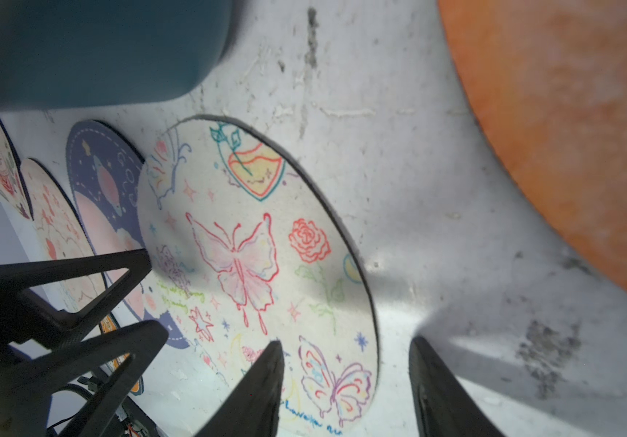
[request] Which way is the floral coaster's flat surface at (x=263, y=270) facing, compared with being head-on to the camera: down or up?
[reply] Down.
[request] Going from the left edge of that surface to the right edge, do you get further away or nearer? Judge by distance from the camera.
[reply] Nearer.
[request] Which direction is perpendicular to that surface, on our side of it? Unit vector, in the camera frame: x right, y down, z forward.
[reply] x=-0.56, y=0.32, z=-0.76
